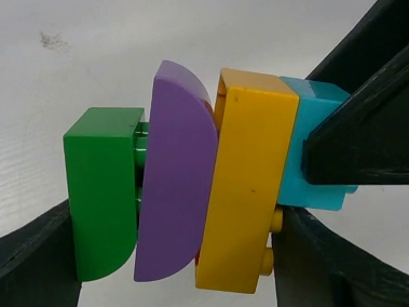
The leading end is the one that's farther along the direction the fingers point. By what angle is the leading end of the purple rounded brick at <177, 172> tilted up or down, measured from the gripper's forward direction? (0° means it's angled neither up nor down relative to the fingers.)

Up by 60°.

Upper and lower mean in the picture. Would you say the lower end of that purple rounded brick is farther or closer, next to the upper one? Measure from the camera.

Farther.

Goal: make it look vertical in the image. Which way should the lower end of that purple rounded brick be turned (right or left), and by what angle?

Turn it right by 6°.

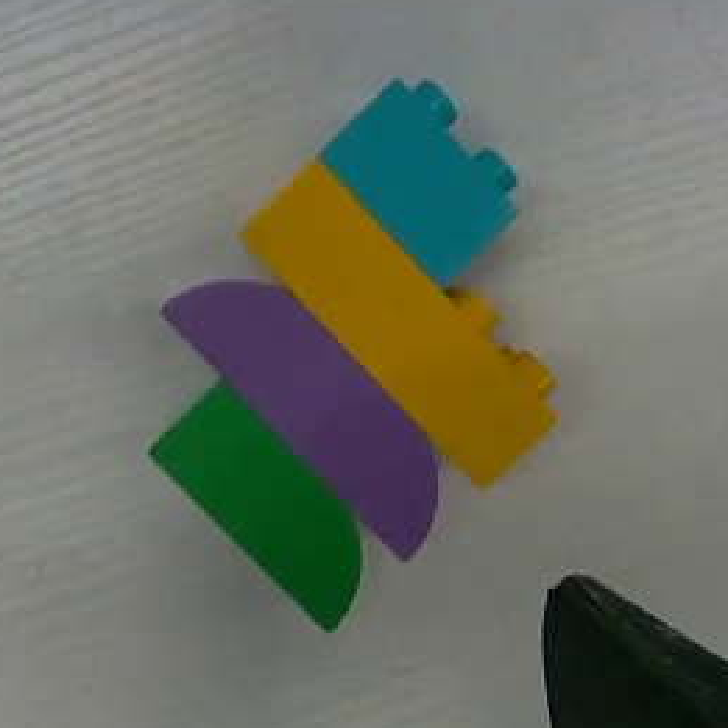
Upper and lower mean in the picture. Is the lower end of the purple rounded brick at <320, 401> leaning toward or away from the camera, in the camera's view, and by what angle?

Away by 7°.

